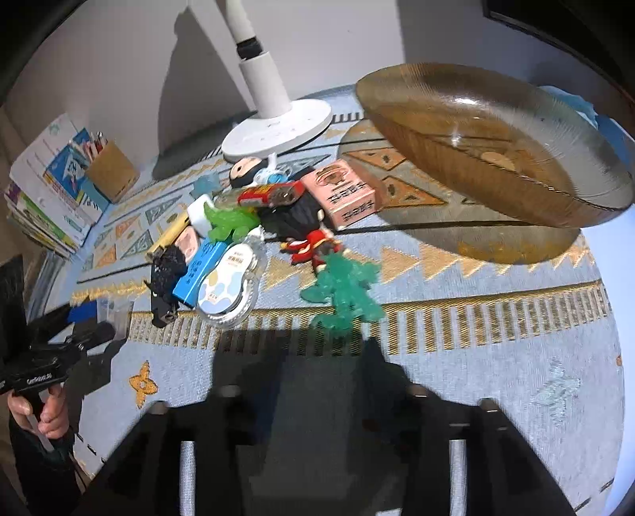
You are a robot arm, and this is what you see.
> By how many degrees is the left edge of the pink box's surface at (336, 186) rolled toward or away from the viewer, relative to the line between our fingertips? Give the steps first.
Normal (right, down, forward): x=-0.25, y=-0.55, z=-0.80
Line between the fingertips: x=1.00, y=0.00, z=-0.01
Result: away from the viewer by 14 degrees
